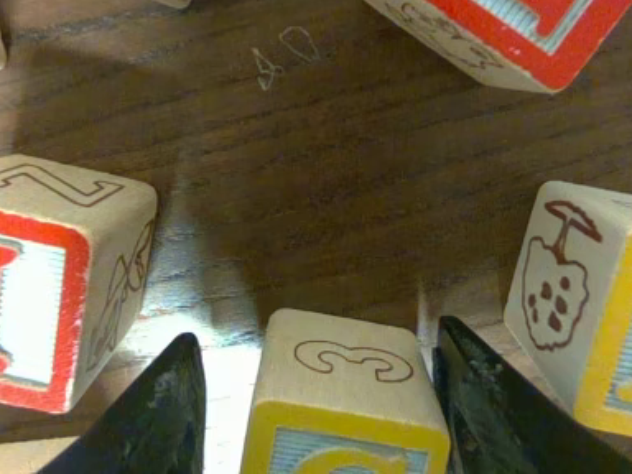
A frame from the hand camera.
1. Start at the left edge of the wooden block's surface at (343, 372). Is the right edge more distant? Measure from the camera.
yes
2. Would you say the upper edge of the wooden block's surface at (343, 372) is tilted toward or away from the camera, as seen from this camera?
away from the camera
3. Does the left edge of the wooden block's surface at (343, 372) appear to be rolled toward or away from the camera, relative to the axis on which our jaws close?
toward the camera
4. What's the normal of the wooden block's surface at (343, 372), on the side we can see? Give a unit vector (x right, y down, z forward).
(0.15, -0.94, -0.30)
